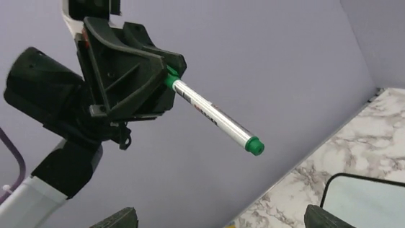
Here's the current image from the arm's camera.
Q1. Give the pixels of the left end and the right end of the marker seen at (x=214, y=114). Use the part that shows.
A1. (x=163, y=74) and (x=262, y=152)

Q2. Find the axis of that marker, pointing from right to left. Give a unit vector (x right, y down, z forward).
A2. (-0.54, -0.44, 0.72)

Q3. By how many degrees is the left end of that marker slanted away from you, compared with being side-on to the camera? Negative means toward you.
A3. 46

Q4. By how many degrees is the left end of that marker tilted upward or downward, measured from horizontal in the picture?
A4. upward by 39 degrees

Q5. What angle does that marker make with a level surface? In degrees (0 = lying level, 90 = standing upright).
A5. 29 degrees

